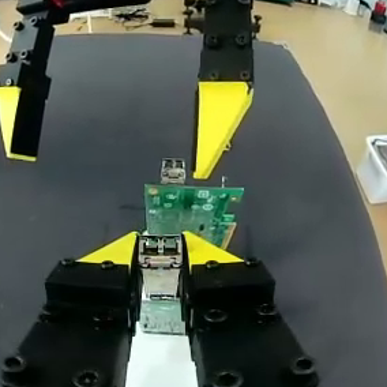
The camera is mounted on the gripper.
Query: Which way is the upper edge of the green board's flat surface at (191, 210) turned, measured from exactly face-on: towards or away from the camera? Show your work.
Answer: Normal (right, down, forward): [0.01, 0.78, -0.62]
Result: towards
